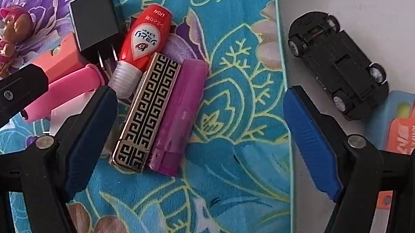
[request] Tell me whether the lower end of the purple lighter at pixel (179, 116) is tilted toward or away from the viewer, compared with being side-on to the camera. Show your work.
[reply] Ends: lower (161, 173); upper (197, 58)
Axis, upper to lower (right, down, forward): (-0.25, 0.93, -0.26)
Result: Toward the viewer
